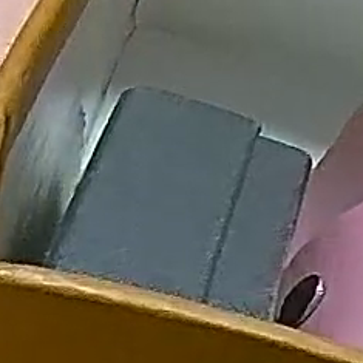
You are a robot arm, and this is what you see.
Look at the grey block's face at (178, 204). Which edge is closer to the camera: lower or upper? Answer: the lower edge
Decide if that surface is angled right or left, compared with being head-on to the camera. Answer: right
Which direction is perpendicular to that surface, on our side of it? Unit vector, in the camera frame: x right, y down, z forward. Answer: (0.31, -0.70, -0.64)
